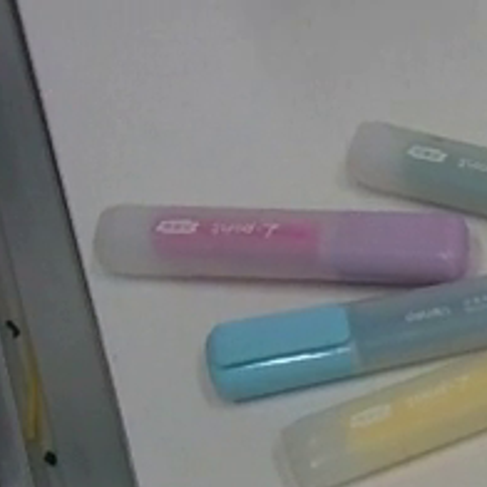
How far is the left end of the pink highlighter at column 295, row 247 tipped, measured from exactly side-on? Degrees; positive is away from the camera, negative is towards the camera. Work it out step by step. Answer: Ends: left column 94, row 242; right column 470, row 251
Axis, right to left (right, down, forward): x=-0.91, y=0.05, z=0.42
Result: 23
